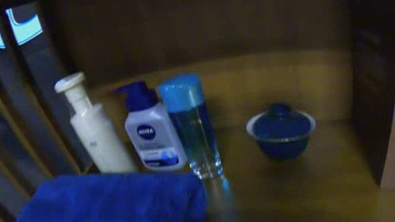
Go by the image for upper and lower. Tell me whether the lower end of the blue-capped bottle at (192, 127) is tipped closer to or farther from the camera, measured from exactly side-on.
Farther
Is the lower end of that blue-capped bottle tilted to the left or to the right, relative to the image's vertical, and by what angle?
Right by 20°
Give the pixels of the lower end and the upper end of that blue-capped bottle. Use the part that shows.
(211, 178) and (174, 76)
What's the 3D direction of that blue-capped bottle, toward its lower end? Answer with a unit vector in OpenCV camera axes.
[0.25, 0.85, 0.47]
